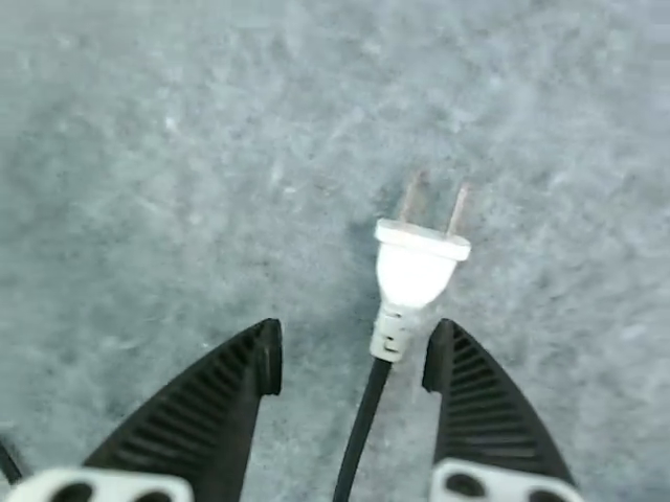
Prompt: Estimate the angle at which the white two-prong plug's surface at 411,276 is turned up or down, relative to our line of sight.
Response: 29° down

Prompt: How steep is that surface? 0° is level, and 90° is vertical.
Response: 3°

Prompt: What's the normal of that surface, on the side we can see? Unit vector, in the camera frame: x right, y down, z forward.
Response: (-0.17, 0.44, -0.88)

